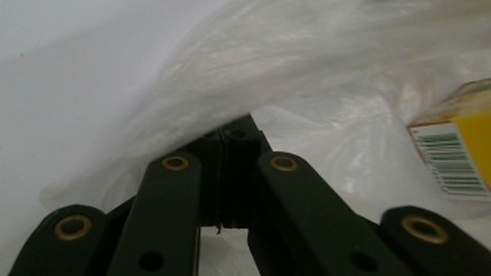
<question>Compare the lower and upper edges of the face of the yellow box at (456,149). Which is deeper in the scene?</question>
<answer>Lower</answer>
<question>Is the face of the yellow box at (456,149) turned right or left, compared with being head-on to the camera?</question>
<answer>Left</answer>
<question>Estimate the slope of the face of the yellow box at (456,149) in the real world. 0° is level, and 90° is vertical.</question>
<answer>84 degrees</answer>
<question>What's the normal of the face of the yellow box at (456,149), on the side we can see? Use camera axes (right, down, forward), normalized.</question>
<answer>[-0.69, 0.45, -0.56]</answer>
